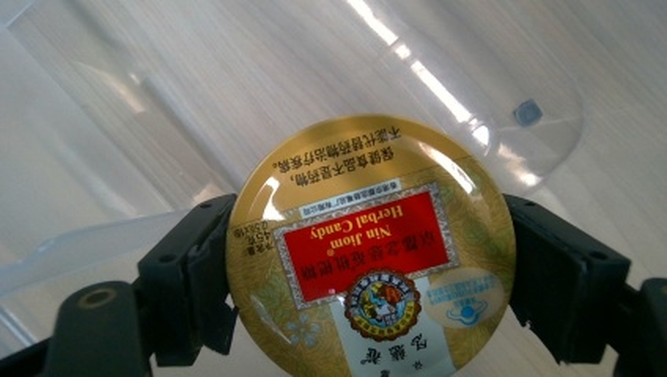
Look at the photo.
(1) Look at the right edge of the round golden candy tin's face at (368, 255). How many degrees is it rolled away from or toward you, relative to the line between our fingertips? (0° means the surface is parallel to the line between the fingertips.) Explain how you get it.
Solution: Normal (right, down, forward): x=-0.01, y=0.03, z=-1.00
Line between the fingertips: x=1.00, y=0.01, z=0.01
Result: 1 deg toward
